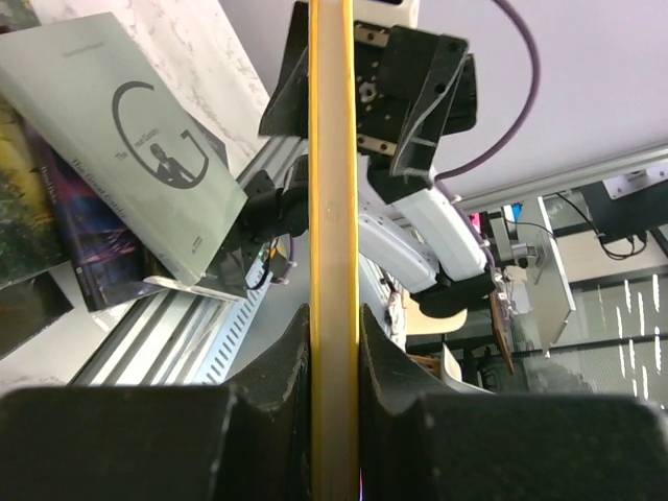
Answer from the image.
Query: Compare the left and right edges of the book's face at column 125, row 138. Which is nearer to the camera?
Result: left
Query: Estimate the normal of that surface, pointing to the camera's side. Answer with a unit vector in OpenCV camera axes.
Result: [0.86, -0.32, -0.38]
